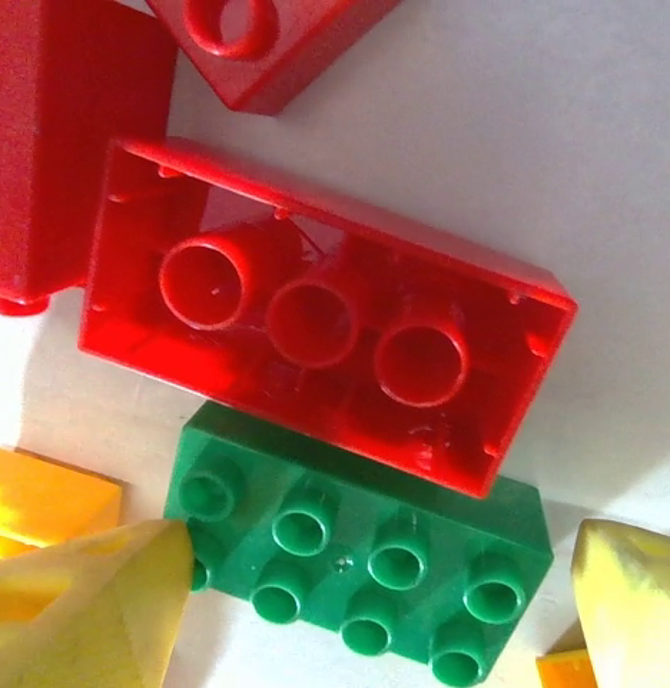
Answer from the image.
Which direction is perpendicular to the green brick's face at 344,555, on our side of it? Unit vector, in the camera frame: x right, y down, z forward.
[-0.21, 0.34, -0.92]

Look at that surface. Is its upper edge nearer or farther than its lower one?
nearer

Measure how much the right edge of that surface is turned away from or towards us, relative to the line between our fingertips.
8° towards

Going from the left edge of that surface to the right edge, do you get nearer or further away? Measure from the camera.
nearer

